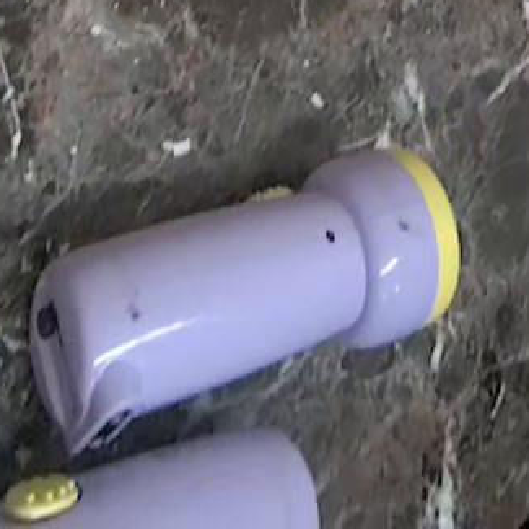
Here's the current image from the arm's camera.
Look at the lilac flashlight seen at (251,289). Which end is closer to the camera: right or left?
the left end

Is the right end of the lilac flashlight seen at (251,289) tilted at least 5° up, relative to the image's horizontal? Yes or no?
yes

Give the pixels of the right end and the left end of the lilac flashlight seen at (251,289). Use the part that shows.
(454,217) and (33,366)

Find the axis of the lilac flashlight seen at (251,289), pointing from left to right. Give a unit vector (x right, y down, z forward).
[0.80, -0.21, 0.55]

